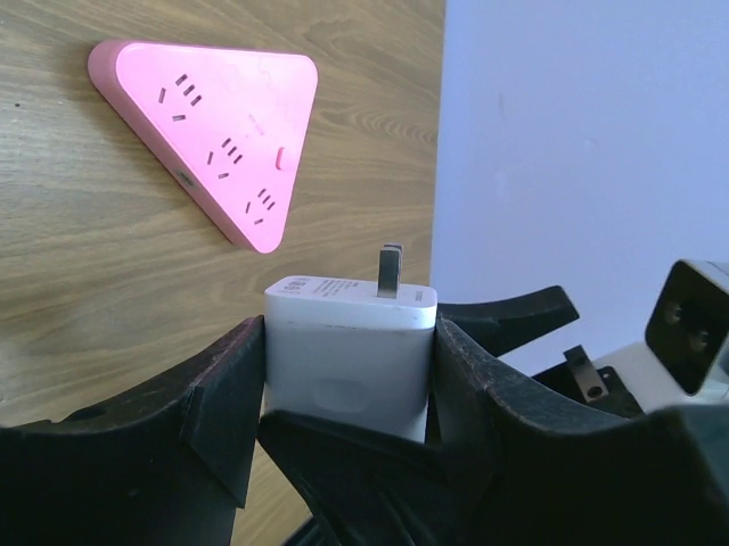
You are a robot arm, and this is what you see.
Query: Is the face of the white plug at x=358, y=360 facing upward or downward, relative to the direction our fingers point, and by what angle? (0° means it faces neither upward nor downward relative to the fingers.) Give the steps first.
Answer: Normal (right, down, forward): x=-0.13, y=0.22, z=-0.97
Fingers: x=0.00, y=-0.77, z=0.64
Result: up by 37°
